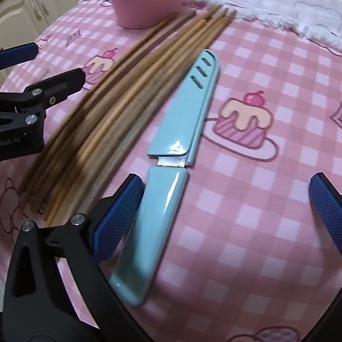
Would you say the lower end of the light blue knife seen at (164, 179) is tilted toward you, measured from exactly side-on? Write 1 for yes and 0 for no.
1
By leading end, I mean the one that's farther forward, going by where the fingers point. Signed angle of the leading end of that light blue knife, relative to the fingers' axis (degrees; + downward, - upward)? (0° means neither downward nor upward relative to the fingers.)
-41
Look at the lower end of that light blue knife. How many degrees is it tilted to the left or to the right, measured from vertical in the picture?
Left by 19 degrees
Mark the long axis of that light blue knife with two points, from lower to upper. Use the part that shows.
(127, 305) and (213, 52)
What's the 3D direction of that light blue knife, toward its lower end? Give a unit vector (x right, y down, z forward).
x=-0.33, y=0.91, z=-0.25
